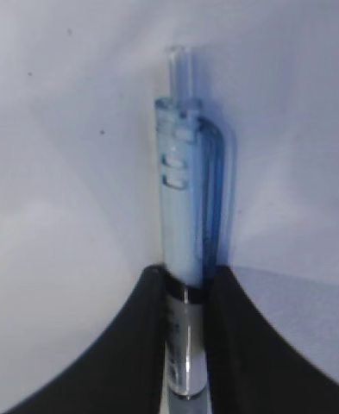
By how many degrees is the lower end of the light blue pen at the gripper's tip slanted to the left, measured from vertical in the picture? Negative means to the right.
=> 0
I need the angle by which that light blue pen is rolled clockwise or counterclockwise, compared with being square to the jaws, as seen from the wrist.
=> 0°.
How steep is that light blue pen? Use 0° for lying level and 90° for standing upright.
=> 5°.
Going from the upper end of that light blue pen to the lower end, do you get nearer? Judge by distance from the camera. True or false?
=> False.
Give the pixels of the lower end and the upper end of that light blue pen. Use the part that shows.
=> 187,398 and 185,46
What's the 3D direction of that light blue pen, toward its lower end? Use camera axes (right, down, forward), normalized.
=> (0.02, 0.94, 0.35)
